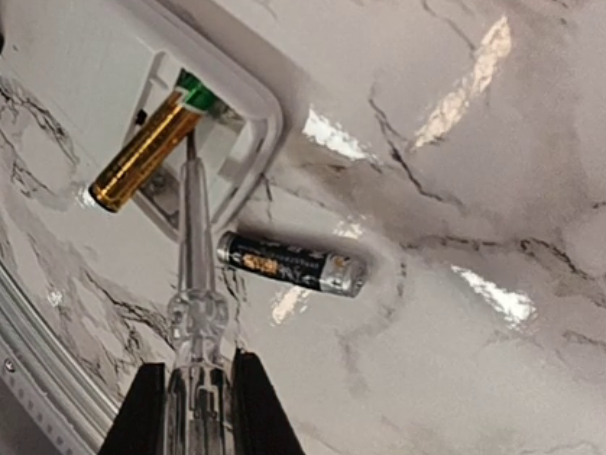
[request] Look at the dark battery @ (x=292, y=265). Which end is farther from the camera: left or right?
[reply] Left
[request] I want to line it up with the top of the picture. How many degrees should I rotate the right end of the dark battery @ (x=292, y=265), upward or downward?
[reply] Turn it up by 15 degrees
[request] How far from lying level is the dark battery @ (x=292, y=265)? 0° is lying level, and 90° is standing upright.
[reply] 0 degrees
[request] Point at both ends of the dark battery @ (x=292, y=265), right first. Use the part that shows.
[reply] (x=365, y=283) and (x=219, y=244)
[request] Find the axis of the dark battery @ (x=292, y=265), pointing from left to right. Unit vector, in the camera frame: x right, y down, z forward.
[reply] x=0.89, y=0.21, z=-0.40
